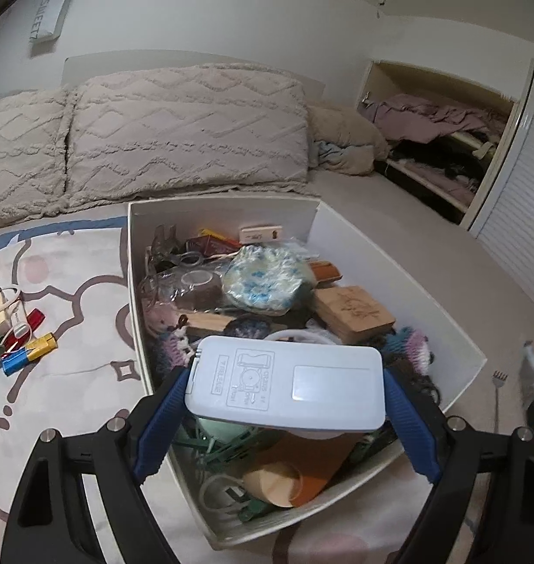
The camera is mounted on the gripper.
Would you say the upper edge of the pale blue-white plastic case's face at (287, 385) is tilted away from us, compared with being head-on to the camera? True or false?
true
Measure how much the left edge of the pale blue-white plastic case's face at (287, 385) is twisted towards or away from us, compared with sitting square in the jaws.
away from us by 1 deg
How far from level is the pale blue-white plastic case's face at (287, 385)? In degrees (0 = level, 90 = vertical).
18 deg
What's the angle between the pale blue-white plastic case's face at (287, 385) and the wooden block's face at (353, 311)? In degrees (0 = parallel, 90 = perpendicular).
27 deg
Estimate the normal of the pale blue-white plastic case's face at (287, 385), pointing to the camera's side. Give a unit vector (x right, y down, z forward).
(-0.05, -0.61, -0.79)
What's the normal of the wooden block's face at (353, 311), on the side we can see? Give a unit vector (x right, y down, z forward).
(0.25, -0.82, -0.51)
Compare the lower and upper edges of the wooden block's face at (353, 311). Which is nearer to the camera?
the lower edge
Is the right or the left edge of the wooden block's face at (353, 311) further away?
the right edge
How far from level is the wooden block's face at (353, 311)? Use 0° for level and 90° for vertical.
10 deg
